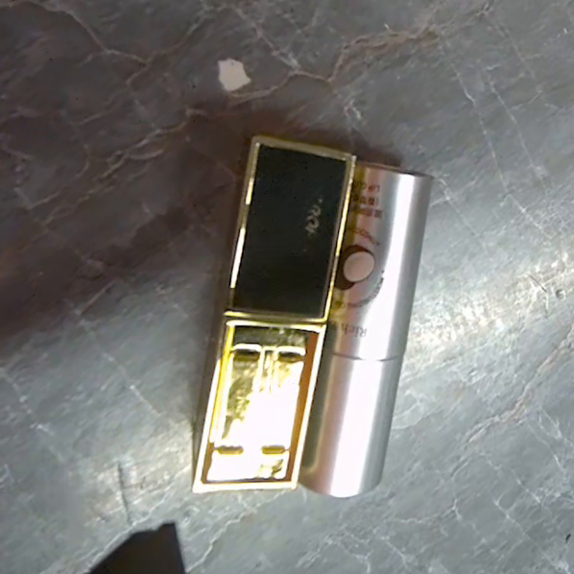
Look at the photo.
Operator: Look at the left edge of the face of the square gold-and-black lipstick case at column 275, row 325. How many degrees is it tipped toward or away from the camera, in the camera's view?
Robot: Toward the camera by 7°.
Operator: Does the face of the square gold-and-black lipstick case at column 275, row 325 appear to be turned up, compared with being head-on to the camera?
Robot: No.
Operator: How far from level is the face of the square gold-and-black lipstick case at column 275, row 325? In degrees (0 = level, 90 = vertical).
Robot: 1°.
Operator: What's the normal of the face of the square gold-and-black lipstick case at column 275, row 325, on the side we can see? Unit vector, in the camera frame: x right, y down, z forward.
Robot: [0.13, 0.28, -0.95]
